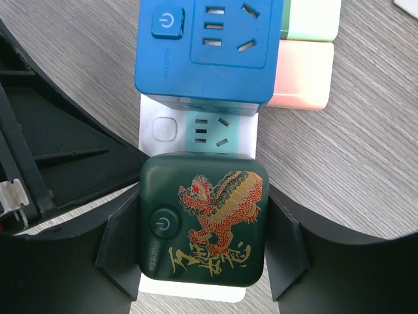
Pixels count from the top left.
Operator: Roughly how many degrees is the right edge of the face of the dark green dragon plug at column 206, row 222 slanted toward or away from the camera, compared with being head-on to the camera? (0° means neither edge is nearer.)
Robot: 4° toward
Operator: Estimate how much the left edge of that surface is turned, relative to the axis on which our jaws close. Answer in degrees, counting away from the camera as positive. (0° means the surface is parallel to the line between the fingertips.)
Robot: 3
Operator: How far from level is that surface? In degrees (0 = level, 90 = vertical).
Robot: 4°
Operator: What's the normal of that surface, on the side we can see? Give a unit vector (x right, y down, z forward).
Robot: (-0.05, 0.01, -1.00)
